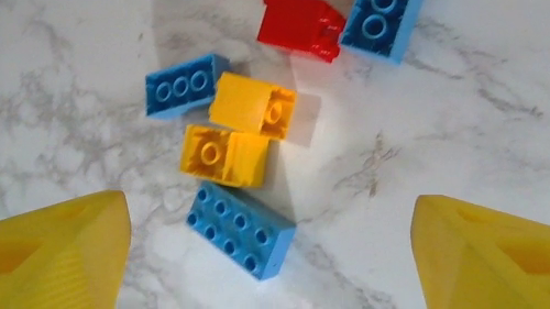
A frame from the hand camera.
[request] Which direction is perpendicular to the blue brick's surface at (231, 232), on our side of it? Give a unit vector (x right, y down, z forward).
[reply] [-0.48, -0.08, -0.88]
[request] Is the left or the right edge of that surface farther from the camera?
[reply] the left edge
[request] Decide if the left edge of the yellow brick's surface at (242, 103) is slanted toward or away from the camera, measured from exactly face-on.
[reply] away
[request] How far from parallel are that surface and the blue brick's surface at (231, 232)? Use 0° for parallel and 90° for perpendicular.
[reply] 2°
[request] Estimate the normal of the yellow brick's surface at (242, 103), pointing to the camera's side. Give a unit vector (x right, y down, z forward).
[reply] [-0.50, -0.05, -0.86]
